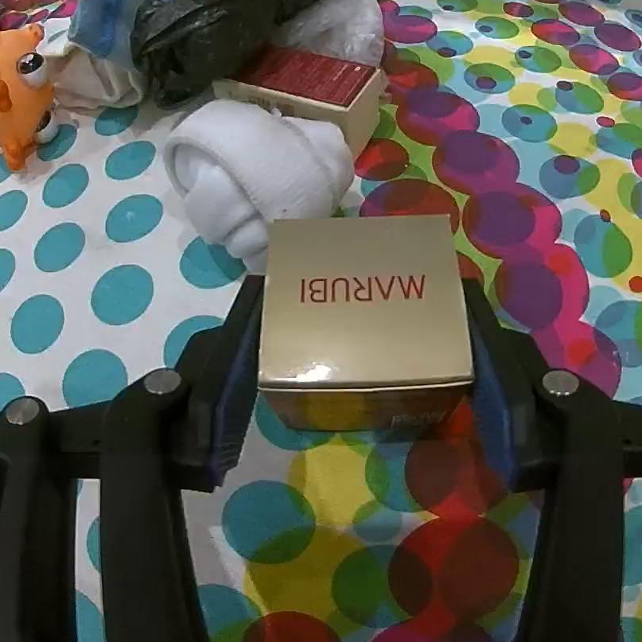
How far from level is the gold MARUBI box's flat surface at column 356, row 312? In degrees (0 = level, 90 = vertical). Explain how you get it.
Normal (right, down, forward): [-0.08, -0.39, -0.92]
Up: [-0.11, -0.43, -0.90]
Result: 3°
